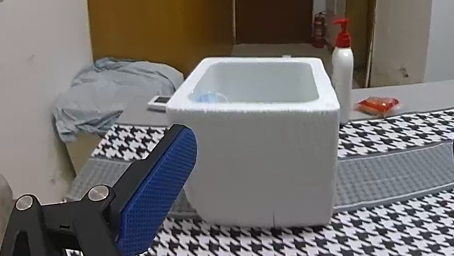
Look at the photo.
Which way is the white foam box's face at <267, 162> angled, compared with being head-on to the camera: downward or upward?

Down

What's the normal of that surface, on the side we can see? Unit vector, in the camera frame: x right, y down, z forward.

(-0.16, 0.48, -0.86)

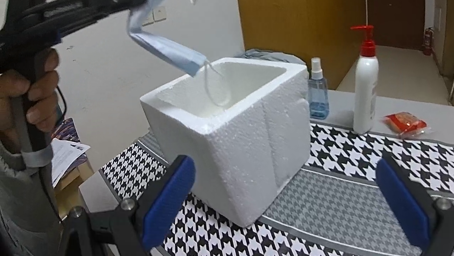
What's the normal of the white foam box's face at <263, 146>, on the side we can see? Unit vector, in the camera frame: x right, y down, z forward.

(0.67, 0.25, -0.69)

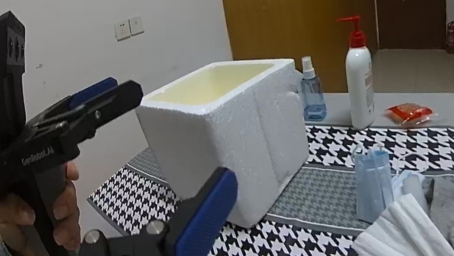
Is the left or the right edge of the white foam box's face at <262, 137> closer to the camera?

Left

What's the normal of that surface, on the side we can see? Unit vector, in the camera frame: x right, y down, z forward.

(0.71, 0.10, -0.70)

